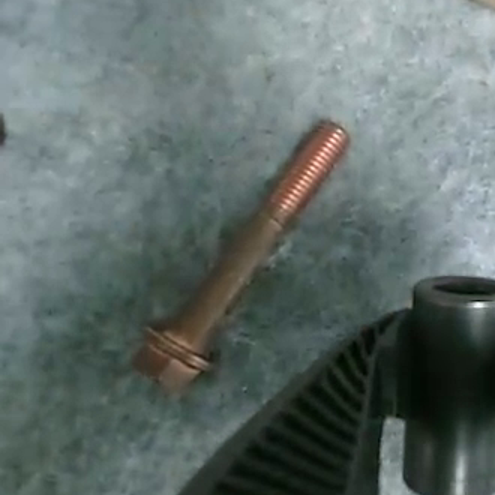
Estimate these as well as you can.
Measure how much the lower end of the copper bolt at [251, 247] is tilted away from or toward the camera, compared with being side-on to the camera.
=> Toward by 4 degrees.
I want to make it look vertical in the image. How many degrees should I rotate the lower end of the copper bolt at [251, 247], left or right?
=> Turn it right by 36 degrees.
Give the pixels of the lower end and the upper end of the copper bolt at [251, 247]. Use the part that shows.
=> [152, 382] and [340, 127]
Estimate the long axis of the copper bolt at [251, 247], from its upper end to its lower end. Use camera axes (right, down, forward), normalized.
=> x=-0.57, y=0.82, z=-0.06
